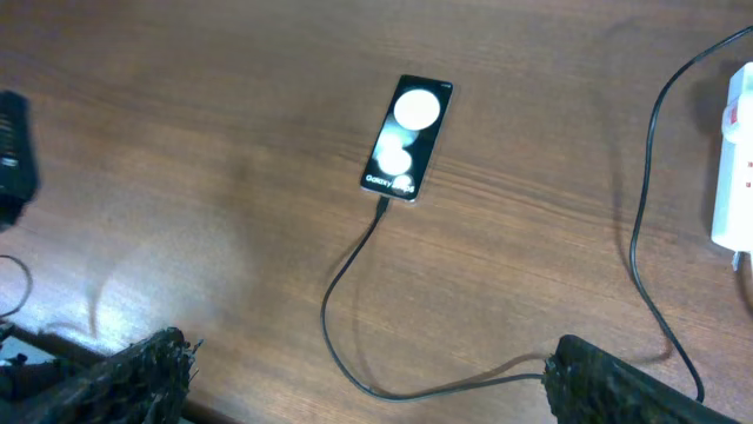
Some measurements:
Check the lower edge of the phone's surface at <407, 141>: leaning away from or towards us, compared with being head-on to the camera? Towards us.
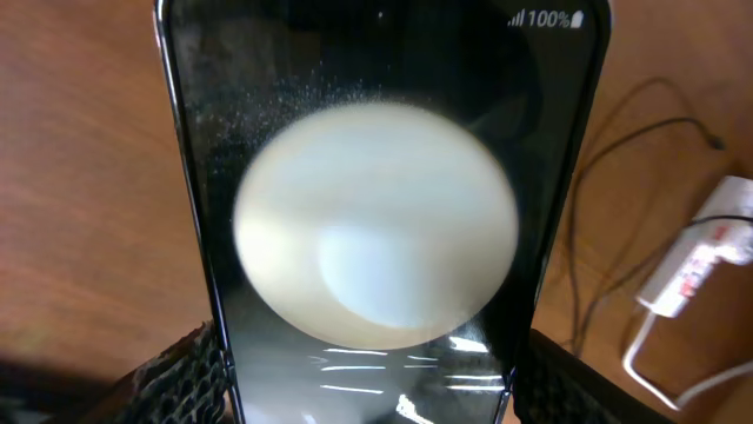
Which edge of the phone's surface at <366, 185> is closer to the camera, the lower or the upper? The upper edge.
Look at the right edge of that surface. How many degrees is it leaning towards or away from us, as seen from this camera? Towards us by 3°.
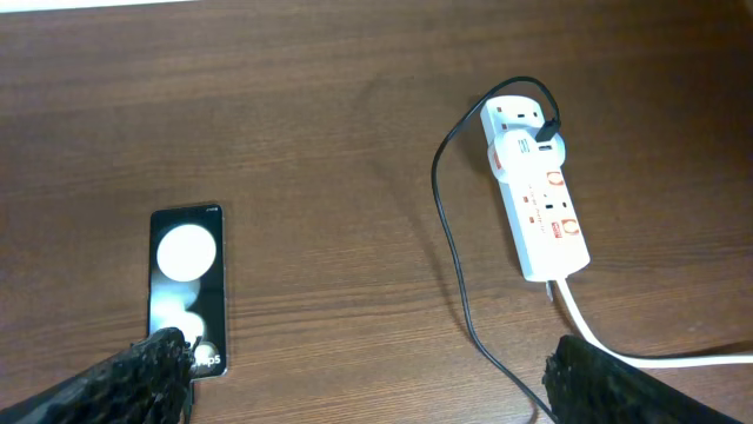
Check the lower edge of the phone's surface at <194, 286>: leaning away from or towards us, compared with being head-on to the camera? Towards us.
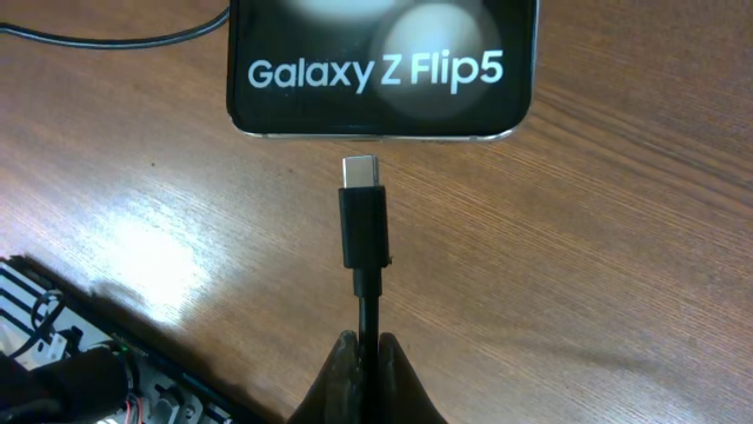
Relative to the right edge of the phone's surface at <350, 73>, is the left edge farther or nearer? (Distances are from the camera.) Farther.
